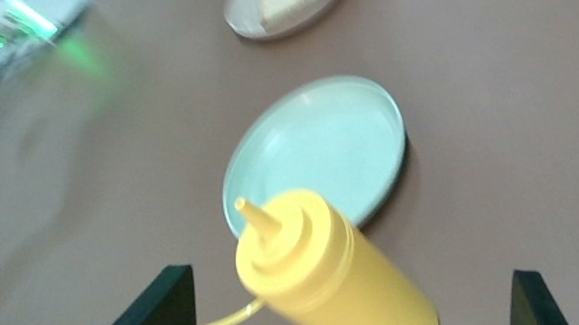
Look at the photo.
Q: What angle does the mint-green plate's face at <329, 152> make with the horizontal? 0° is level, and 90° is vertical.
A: 1°
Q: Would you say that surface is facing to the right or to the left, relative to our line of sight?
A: Left
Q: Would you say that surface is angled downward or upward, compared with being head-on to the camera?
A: Up
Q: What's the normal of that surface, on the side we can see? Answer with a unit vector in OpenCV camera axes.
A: x=-0.54, y=-0.53, z=-0.65
